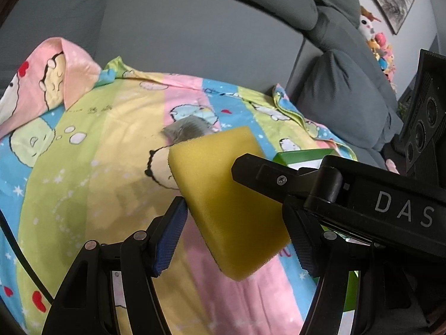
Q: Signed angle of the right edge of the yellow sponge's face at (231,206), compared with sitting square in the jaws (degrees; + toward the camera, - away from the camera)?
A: -19
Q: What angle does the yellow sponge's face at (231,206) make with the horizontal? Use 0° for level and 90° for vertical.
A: 27 degrees
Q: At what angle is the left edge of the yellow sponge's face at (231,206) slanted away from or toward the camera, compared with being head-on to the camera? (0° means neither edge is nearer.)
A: Toward by 19 degrees
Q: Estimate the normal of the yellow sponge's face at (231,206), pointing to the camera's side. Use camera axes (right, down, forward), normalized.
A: [0.28, -0.26, -0.92]
